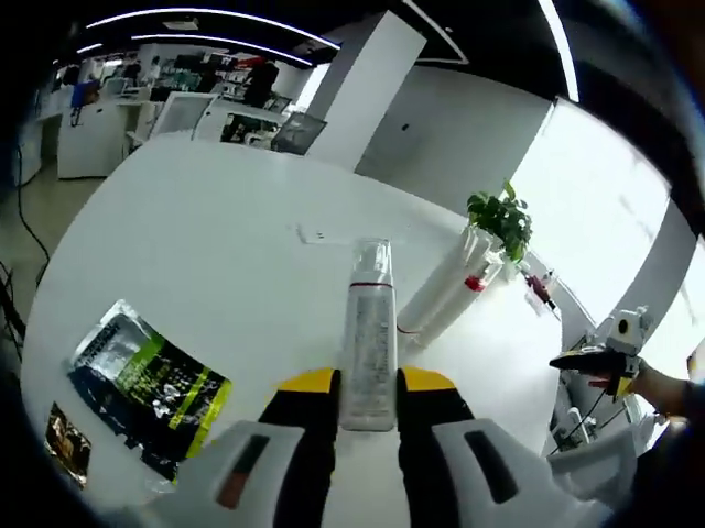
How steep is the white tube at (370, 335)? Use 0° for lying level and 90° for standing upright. 17 degrees.
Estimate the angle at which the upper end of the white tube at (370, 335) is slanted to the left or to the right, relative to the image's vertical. To the right by 2 degrees.
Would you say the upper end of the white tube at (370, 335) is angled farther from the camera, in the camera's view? Yep.
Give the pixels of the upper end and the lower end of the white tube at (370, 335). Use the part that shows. (372, 239) and (366, 430)
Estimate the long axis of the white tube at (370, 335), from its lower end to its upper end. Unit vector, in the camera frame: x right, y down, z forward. (0.06, -0.78, 0.62)
